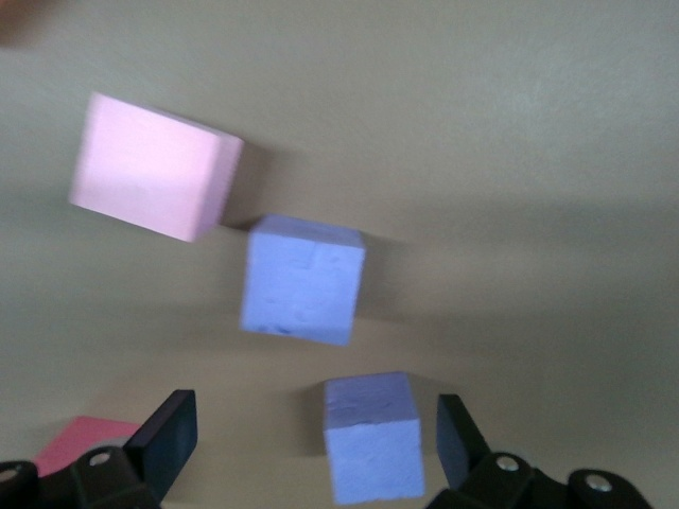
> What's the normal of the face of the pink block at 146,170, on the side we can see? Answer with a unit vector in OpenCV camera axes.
x=0.03, y=0.23, z=-0.97
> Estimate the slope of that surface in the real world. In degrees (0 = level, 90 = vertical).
1 deg.
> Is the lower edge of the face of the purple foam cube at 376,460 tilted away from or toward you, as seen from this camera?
Away from me.
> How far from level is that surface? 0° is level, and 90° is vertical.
1 deg.
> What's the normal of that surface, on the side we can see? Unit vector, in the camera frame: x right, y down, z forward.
x=0.02, y=0.23, z=-0.97
